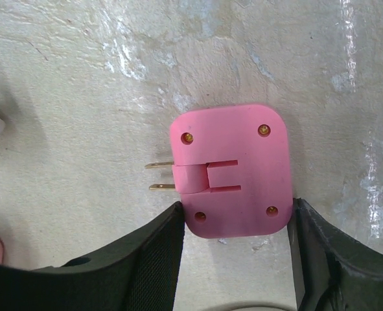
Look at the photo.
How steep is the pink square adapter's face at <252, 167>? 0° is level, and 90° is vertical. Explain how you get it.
Normal (right, down, forward): [-0.22, 0.18, -0.96]
Up: [-0.25, 0.25, -0.93]
Result: 5 degrees
